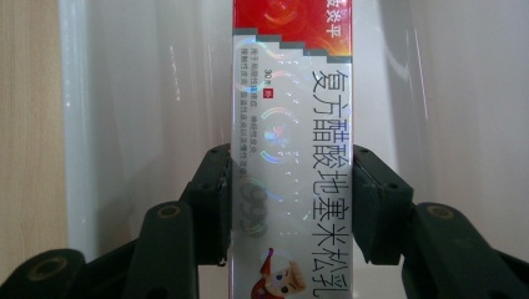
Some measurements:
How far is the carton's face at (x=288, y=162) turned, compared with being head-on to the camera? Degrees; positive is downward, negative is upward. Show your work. Normal (right, down, forward): [-0.03, -0.05, -1.00]
Result: 0
